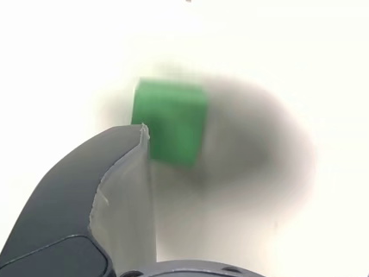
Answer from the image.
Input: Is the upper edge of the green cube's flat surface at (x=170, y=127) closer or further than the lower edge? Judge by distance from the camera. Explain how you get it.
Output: Normal (right, down, forward): [0.03, 0.31, -0.95]
Result: closer
